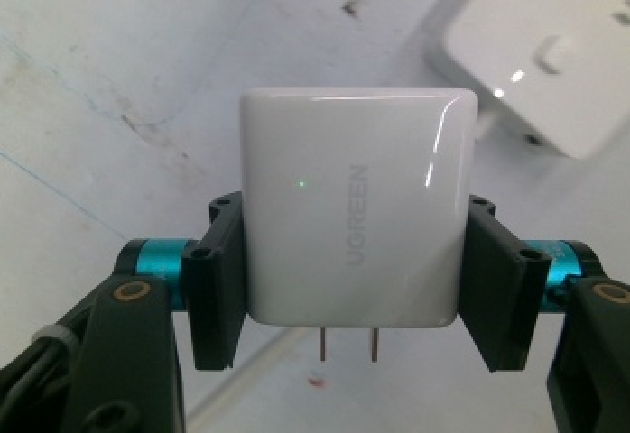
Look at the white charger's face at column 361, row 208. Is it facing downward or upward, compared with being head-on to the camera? Downward.
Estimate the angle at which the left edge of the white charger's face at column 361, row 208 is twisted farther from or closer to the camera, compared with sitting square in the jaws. Farther from the camera by 4°.
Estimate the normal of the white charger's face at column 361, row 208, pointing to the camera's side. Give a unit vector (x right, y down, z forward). (-0.06, 0.24, -0.97)
